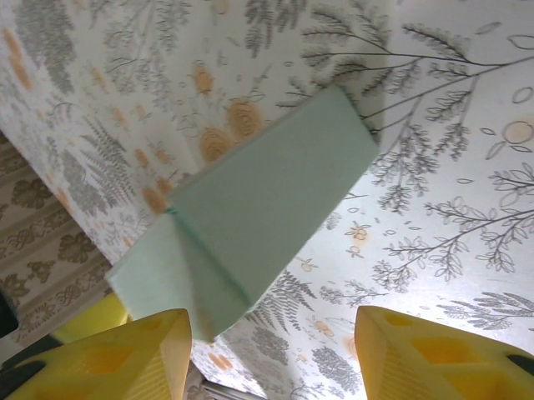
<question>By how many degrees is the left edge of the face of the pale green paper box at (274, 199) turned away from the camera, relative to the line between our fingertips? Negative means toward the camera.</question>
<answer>-32</answer>
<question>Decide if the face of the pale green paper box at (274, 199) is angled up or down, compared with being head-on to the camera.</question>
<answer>Up.</answer>
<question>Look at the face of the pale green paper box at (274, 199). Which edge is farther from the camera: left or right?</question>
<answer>Right.</answer>
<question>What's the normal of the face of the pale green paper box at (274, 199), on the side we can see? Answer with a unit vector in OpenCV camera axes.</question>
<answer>(0.53, -0.17, -0.83)</answer>
